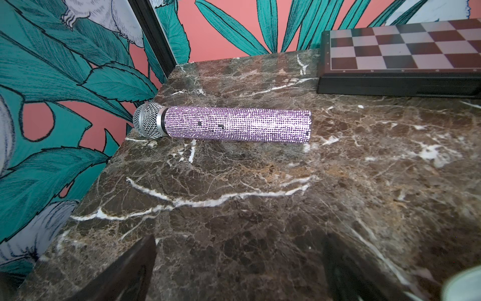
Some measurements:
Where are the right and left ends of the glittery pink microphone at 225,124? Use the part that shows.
311,129 and 133,118
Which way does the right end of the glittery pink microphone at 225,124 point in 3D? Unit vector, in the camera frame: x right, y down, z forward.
[0.98, 0.09, -0.20]
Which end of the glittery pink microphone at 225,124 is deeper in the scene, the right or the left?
left
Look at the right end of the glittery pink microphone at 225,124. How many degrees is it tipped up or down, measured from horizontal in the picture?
3 degrees down
